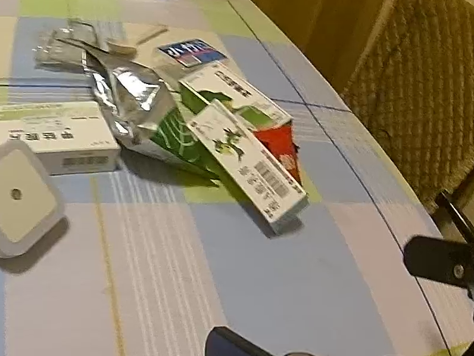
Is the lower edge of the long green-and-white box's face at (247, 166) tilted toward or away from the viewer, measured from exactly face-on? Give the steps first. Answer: Normal (right, down, forward): (-0.21, -0.39, -0.90)
Result: toward the viewer
